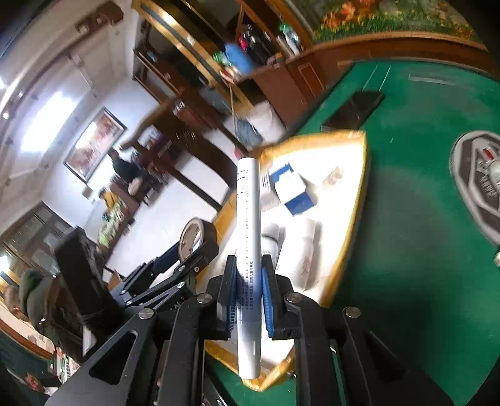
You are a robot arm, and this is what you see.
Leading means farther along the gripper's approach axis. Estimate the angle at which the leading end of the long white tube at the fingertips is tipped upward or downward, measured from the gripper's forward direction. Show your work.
Ends: upper (248, 157); lower (250, 378)
Axis, lower to upper (right, down, forward): x=-0.01, y=-0.94, z=0.34
Fingers: x=-0.01, y=-0.22, z=0.98
Result: 57° upward
